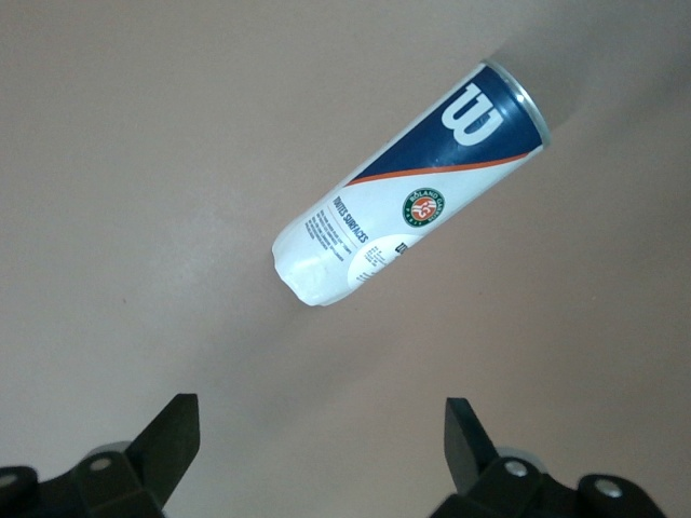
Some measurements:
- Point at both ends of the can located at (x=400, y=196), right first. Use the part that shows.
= (x=527, y=92) and (x=289, y=287)
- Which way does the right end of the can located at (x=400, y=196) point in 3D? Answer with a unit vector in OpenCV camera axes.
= (0.75, -0.60, -0.28)
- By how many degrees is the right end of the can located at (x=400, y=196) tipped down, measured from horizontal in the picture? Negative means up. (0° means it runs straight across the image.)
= -39
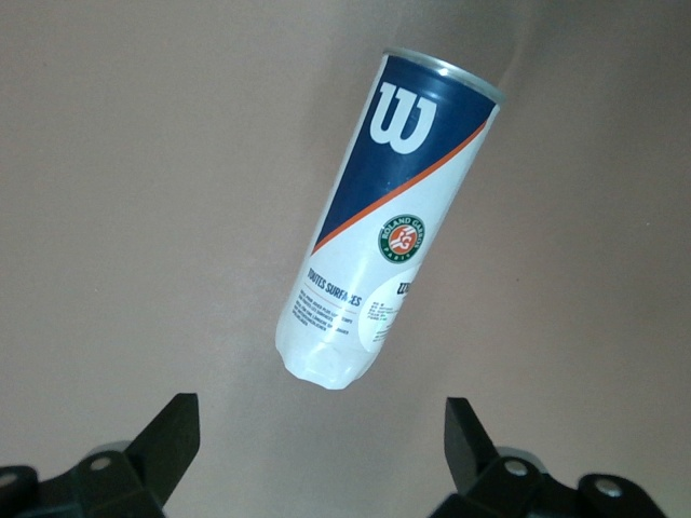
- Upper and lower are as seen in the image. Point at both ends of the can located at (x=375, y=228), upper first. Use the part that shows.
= (x=443, y=61) and (x=312, y=383)
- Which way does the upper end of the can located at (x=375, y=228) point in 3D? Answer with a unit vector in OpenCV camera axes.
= (0.35, -0.88, -0.31)
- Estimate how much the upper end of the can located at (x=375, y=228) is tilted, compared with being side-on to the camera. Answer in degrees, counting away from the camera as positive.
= -15
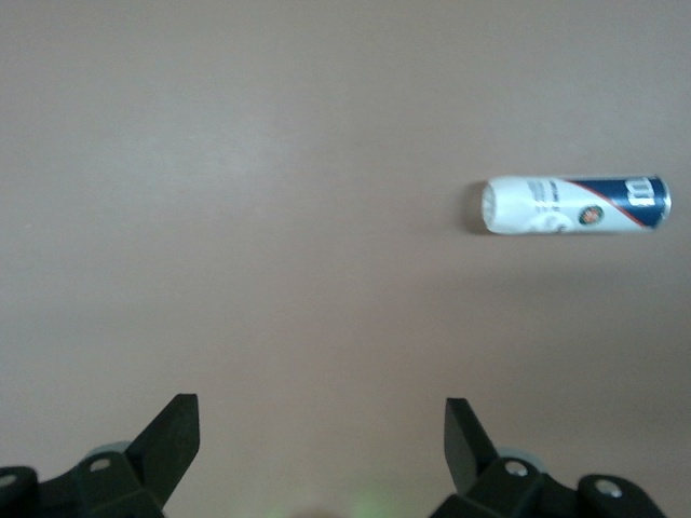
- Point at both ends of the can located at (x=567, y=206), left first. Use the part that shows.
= (x=481, y=207) and (x=671, y=204)
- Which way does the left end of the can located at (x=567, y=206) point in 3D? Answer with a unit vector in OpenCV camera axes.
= (-1.00, 0.01, 0.06)
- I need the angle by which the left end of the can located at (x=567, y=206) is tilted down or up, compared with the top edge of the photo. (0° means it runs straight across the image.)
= 1 degree down.
